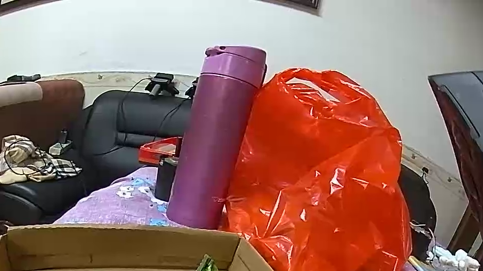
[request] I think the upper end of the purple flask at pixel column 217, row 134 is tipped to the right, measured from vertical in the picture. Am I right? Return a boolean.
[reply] True
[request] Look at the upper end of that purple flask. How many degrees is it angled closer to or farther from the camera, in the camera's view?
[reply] Farther by 1 degree.
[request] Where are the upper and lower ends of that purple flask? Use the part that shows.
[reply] column 245, row 44 and column 189, row 226
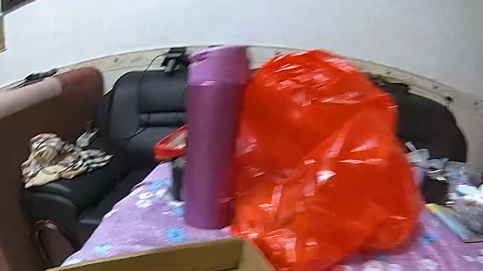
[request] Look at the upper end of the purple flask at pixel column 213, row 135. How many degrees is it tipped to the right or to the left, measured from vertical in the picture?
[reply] Right by 5 degrees.
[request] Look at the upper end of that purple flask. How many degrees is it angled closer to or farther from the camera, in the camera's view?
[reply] Closer by 8 degrees.
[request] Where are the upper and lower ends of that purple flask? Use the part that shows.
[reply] column 222, row 44 and column 206, row 228
